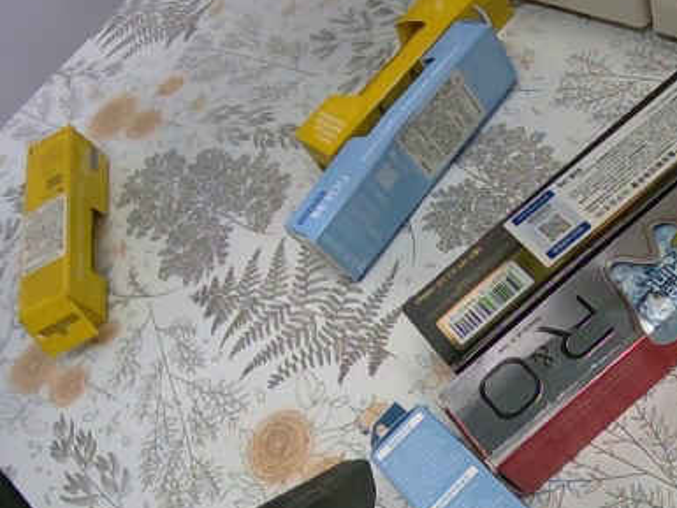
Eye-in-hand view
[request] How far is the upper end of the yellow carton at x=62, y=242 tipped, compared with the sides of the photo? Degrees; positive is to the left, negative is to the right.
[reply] -3
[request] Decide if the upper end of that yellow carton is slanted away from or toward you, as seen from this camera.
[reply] away from me
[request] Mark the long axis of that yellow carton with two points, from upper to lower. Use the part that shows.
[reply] x=69, y=126 and x=55, y=354
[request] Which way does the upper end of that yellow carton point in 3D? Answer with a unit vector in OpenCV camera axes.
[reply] x=-0.12, y=-0.73, z=0.67
